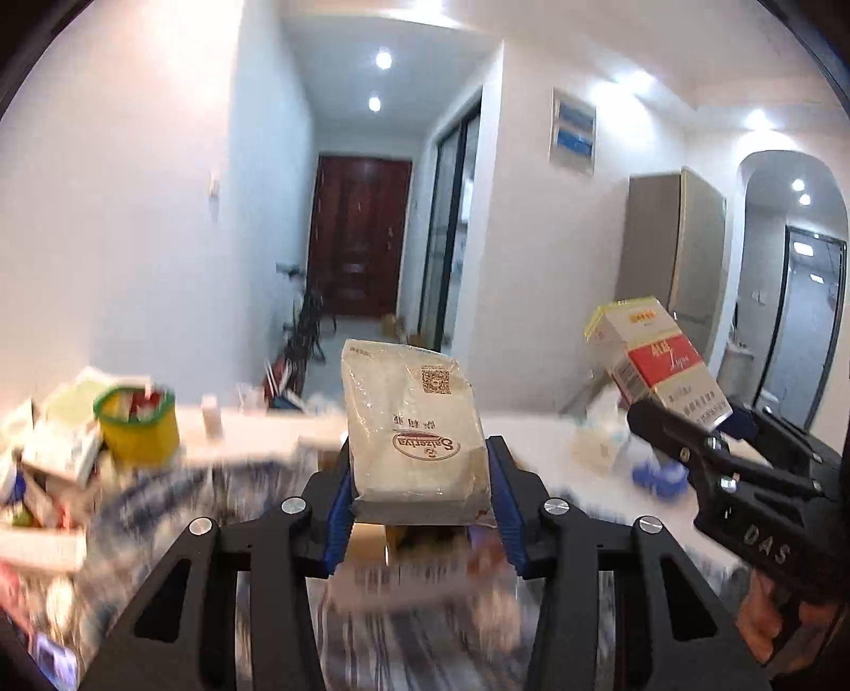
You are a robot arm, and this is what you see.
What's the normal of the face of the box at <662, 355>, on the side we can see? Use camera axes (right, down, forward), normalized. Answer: [0.06, -0.62, -0.78]
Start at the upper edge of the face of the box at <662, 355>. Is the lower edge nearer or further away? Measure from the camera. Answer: Nearer
